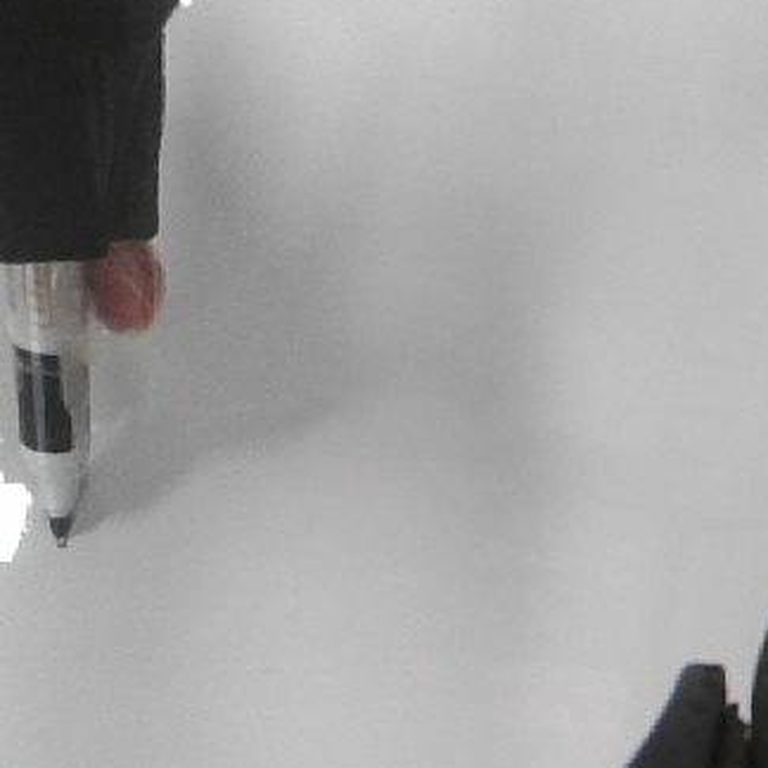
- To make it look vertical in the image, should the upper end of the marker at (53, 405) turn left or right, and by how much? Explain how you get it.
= Ends: upper (41, 261); lower (65, 546)
Result: Turn it 5 degrees right
